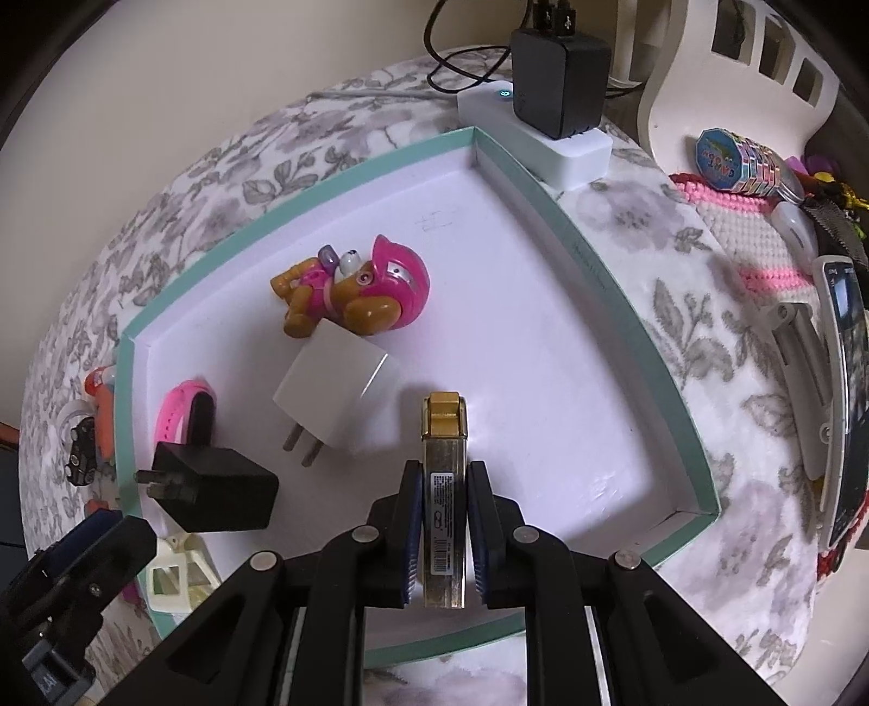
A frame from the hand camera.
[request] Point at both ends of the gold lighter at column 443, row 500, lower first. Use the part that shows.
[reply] column 446, row 608 and column 441, row 392
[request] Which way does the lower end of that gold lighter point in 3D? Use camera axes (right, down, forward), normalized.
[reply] x=0.02, y=0.95, z=-0.30
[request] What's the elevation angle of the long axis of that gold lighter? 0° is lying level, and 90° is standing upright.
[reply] 4 degrees
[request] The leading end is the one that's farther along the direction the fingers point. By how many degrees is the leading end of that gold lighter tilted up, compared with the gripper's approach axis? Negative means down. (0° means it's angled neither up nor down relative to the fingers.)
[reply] 63
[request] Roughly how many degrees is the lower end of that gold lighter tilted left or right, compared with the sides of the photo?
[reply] right by 1 degree
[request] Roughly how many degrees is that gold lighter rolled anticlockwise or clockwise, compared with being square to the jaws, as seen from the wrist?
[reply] anticlockwise by 2 degrees
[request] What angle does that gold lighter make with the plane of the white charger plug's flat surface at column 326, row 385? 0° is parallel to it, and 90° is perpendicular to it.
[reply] 2 degrees
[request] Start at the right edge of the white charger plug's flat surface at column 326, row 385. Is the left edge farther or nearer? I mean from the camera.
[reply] farther
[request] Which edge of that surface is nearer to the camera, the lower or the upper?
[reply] the lower edge
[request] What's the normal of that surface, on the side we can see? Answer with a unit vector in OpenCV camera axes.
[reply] x=-0.16, y=-0.33, z=-0.93
